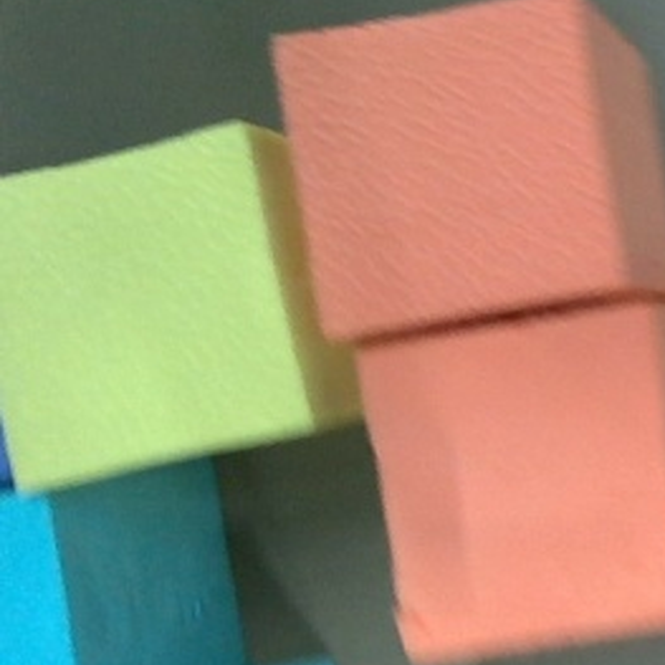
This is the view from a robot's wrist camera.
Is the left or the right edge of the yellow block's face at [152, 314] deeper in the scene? Left.
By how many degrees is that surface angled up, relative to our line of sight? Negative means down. 0
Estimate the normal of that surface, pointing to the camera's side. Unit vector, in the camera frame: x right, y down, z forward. (-0.47, 0.01, -0.88)
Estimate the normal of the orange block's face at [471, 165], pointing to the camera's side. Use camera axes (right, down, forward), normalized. (-0.48, 0.00, -0.88)
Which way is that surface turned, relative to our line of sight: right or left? Left.
